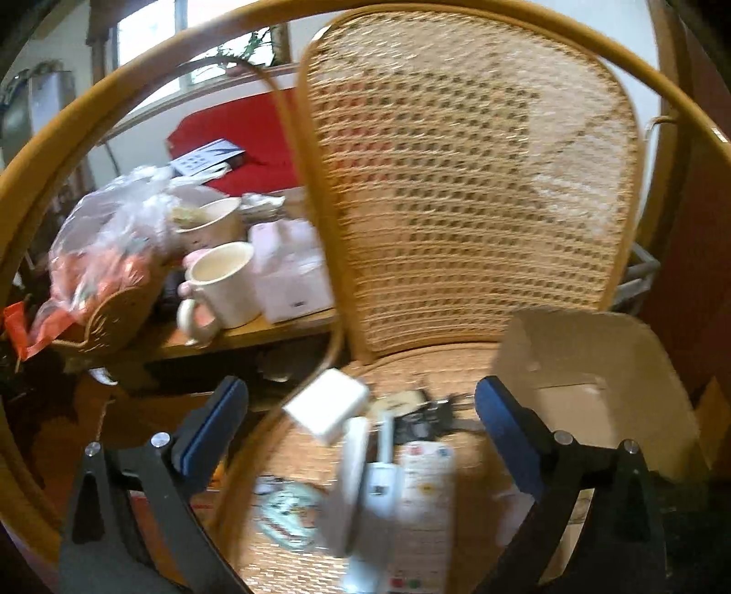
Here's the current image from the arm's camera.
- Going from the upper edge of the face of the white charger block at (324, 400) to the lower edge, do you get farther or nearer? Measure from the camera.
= Nearer.
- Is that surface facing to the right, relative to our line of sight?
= No.
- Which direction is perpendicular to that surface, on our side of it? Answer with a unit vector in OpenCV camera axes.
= [-0.13, -0.81, -0.57]
